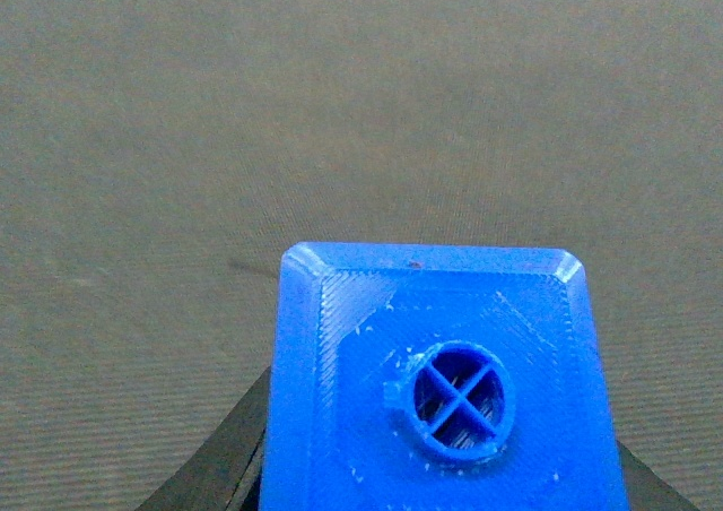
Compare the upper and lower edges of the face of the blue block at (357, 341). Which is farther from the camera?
upper

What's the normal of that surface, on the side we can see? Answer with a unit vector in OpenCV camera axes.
[0.07, -0.33, -0.94]

